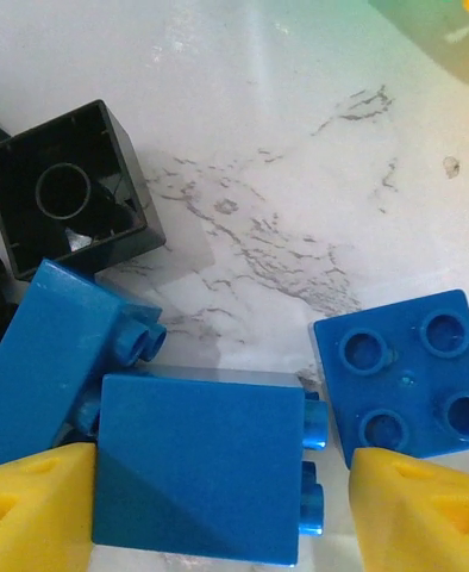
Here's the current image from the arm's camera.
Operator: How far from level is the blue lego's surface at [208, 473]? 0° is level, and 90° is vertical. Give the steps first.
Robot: Normal (right, down, forward): [-0.09, -0.10, -0.99]
Up: [-0.09, -0.10, -0.99]
Result: 0°
